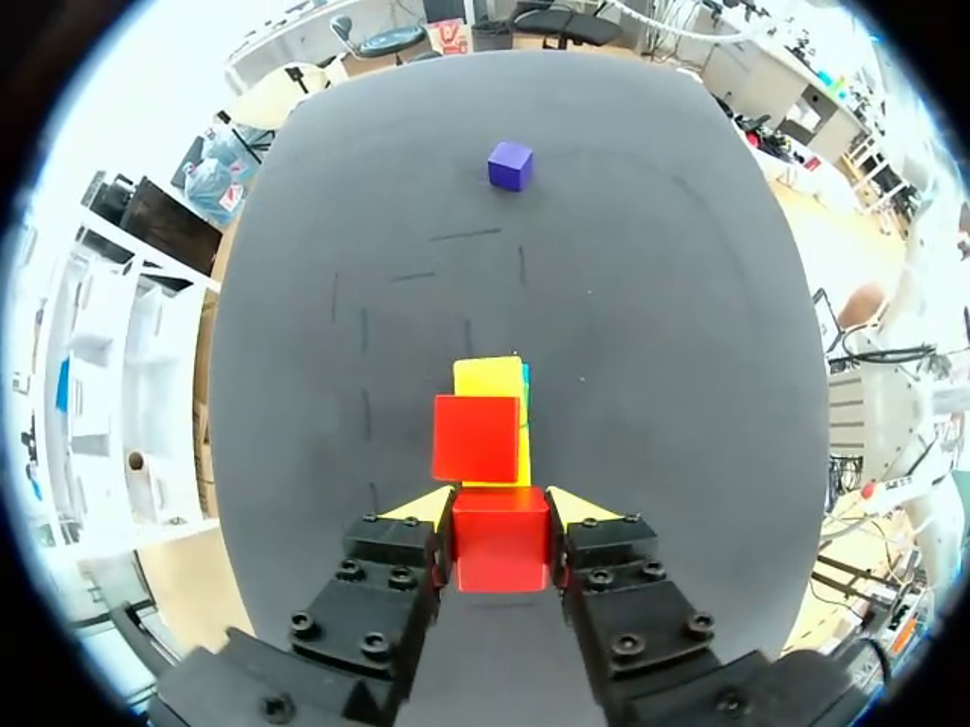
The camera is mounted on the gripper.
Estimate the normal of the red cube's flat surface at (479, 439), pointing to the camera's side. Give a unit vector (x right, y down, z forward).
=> (-0.08, -0.15, -0.99)
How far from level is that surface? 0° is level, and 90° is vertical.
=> 1 degree
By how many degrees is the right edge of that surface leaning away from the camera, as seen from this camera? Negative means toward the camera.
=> -5
